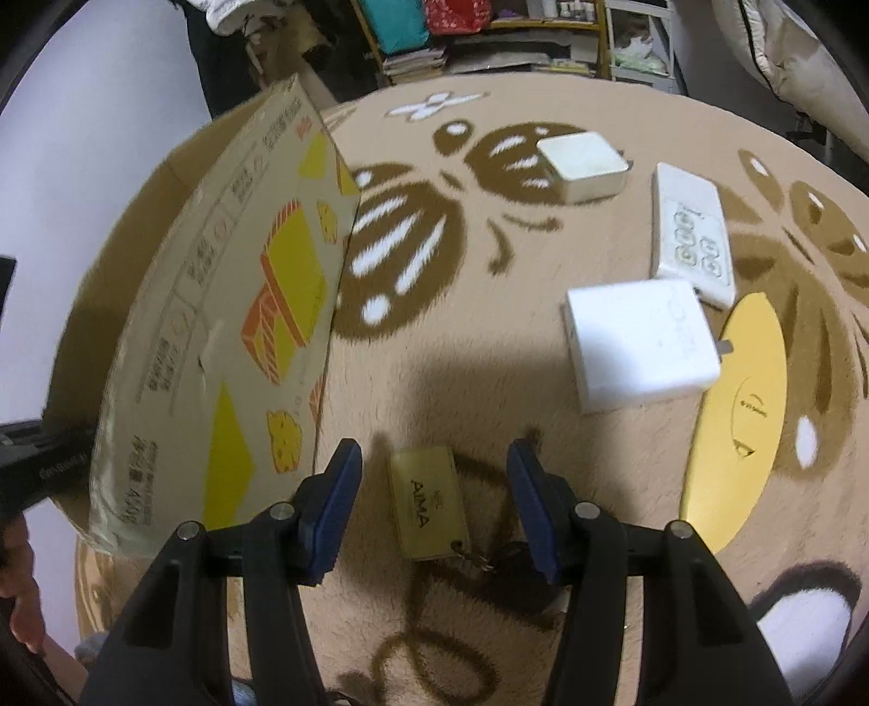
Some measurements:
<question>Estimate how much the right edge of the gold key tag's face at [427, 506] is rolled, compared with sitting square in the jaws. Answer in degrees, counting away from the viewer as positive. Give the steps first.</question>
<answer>Normal (right, down, forward): (-0.26, -0.45, -0.85)
Line between the fingertips: (1.00, 0.00, 0.00)
Result: -15</answer>
